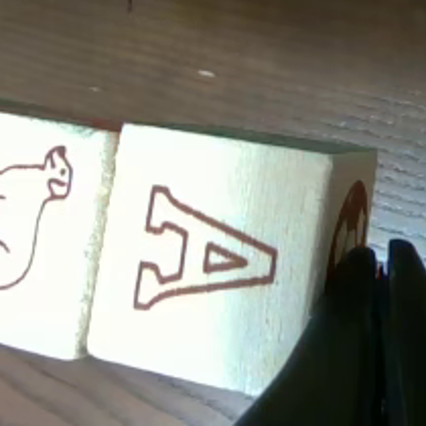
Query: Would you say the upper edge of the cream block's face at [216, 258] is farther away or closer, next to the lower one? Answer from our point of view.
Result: closer
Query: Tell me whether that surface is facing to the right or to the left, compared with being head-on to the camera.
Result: to the left
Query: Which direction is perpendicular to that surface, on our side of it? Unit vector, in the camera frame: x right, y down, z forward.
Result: [-0.45, 0.12, -0.89]
